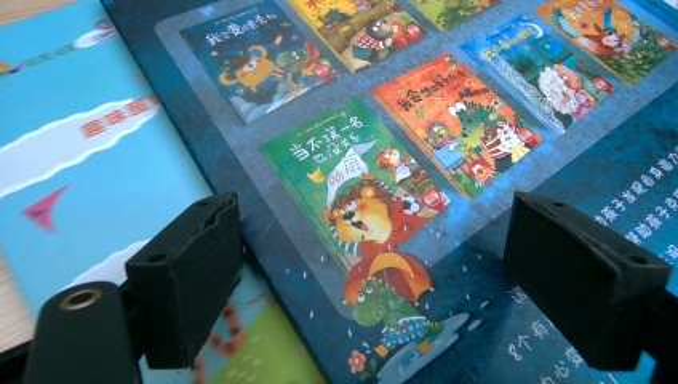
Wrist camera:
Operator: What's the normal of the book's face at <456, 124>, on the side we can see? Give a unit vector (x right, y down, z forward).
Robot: [0.07, -0.43, -0.90]
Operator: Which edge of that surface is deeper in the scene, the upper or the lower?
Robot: Upper.
